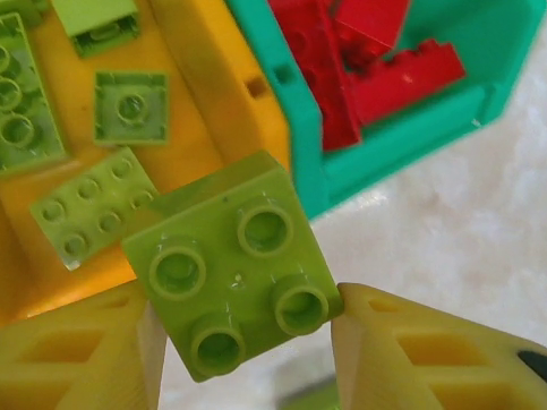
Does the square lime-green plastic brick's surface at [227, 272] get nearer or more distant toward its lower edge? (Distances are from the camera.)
more distant

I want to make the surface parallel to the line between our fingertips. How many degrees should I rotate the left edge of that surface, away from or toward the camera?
turn it 9 deg away from the camera

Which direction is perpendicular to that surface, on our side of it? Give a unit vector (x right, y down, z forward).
[0.20, 0.28, -0.94]

